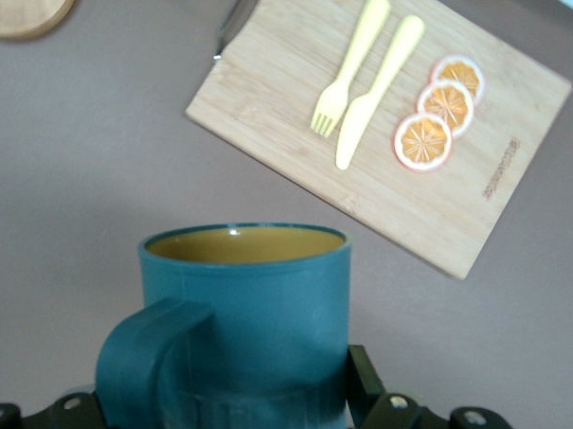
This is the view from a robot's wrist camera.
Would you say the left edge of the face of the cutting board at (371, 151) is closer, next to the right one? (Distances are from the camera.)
yep
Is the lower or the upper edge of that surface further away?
upper
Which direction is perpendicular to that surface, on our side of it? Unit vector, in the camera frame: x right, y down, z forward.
(0.09, -0.07, -0.99)
